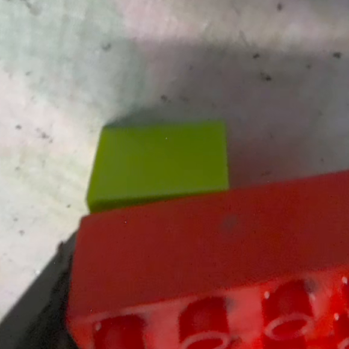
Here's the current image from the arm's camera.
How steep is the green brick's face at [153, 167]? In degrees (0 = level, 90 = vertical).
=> 89°.
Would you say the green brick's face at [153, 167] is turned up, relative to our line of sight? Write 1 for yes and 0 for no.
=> 1
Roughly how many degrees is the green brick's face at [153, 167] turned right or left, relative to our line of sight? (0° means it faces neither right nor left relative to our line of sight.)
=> Left by 8°.
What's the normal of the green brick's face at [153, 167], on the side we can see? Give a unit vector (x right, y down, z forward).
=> x=-0.08, y=-0.55, z=-0.83
